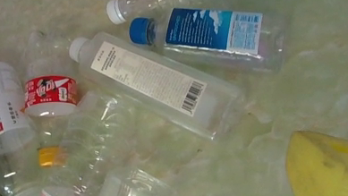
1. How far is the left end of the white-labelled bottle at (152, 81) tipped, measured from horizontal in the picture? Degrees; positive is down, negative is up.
-26
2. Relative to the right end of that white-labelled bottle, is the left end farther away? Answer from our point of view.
Yes.
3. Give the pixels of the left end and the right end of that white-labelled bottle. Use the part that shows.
(72, 42) and (238, 122)
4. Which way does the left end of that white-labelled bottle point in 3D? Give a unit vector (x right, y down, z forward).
(-0.84, -0.40, 0.37)
